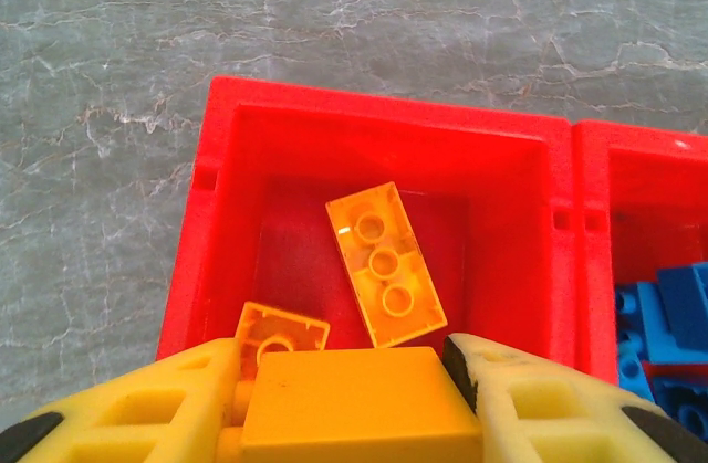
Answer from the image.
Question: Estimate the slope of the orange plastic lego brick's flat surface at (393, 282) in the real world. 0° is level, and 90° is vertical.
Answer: 1 deg

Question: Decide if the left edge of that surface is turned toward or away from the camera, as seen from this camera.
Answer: toward the camera

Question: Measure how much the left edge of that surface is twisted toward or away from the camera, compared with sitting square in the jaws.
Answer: toward the camera by 6 deg

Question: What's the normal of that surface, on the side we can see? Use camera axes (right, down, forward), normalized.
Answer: x=0.09, y=-0.16, z=-0.98

